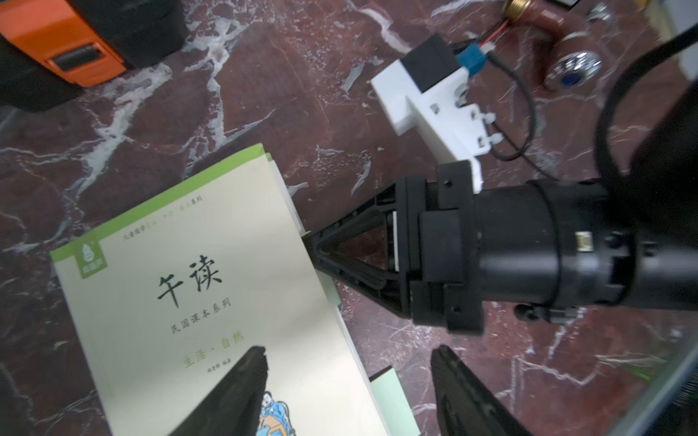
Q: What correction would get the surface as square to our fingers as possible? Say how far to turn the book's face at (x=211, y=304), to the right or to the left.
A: Turn it 1° right.
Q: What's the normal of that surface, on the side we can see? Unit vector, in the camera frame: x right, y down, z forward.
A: x=-0.02, y=-0.05, z=-1.00
